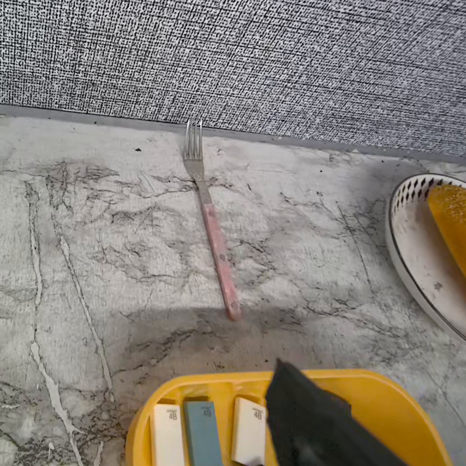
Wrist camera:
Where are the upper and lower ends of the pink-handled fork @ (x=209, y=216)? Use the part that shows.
(x=183, y=122) and (x=238, y=320)

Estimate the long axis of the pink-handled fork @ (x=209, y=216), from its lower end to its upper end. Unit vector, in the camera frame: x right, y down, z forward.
(-0.25, -0.91, 0.32)

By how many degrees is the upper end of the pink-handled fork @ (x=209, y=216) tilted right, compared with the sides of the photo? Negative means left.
-15

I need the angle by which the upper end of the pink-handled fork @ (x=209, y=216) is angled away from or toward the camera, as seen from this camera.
away by 23 degrees

